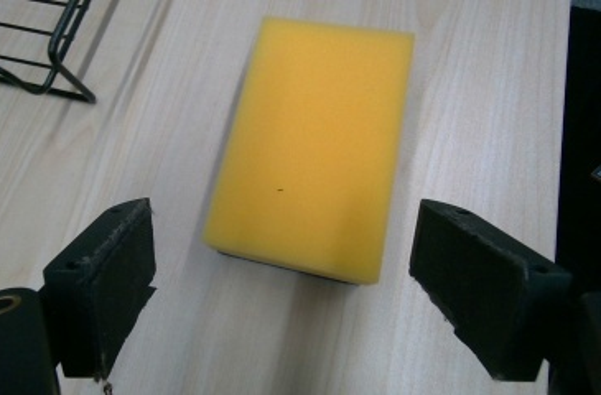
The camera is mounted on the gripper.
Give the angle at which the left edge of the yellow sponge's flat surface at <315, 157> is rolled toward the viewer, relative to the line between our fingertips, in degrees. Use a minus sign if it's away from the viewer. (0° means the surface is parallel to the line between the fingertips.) -6
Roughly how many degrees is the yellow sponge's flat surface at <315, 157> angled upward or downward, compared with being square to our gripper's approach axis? 33° upward
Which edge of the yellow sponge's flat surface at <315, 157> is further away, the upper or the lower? the upper edge
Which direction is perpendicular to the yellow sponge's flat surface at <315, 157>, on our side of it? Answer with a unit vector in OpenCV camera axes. x=0.03, y=-0.27, z=-0.96
